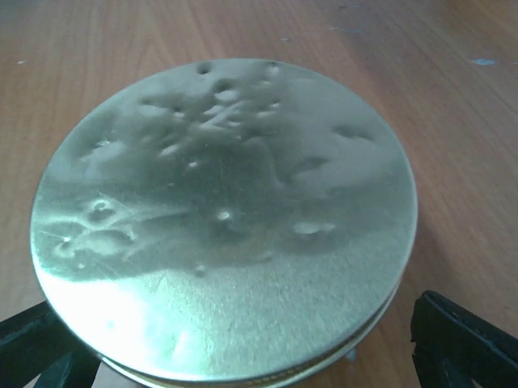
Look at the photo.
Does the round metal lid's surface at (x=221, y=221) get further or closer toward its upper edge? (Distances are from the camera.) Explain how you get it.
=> Normal (right, down, forward): x=-0.02, y=-0.50, z=-0.87
Result: Further
